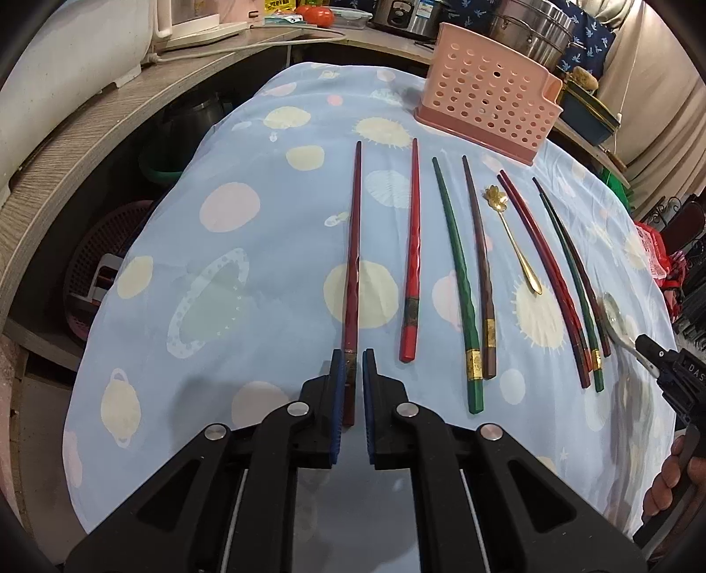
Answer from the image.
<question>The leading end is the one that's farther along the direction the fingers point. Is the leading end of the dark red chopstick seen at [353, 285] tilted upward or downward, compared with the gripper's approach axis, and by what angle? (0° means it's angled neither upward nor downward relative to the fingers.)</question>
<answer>upward by 45 degrees</answer>
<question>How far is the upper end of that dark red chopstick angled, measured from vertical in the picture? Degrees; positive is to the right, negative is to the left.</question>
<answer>2</answer>
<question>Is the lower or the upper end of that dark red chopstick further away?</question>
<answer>the upper end</answer>
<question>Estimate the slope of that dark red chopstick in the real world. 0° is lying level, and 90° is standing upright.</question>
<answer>0 degrees</answer>
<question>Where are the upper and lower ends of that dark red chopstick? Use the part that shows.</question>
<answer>[358, 141] and [347, 428]</answer>
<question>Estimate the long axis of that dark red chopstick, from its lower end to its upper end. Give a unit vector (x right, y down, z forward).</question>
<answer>(0.03, -0.87, 0.49)</answer>
